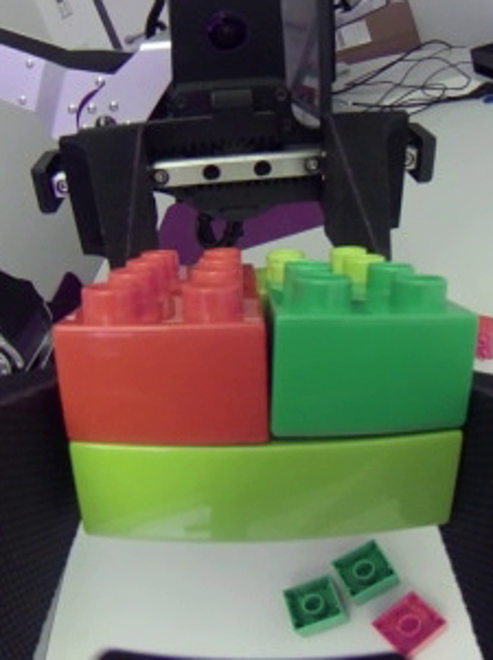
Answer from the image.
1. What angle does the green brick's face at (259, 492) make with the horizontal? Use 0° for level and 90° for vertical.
69 deg
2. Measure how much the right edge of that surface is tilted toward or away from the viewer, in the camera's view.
away by 2 deg
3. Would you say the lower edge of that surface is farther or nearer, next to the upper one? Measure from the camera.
farther
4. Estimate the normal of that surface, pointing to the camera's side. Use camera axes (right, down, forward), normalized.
x=0.00, y=0.29, z=-0.96
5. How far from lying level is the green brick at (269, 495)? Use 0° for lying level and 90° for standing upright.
18 deg
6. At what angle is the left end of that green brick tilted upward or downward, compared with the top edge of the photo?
down by 3 deg
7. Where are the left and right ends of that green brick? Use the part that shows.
(70, 491) and (466, 471)
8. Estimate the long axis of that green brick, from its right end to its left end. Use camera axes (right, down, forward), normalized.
x=-1.00, y=0.04, z=0.01
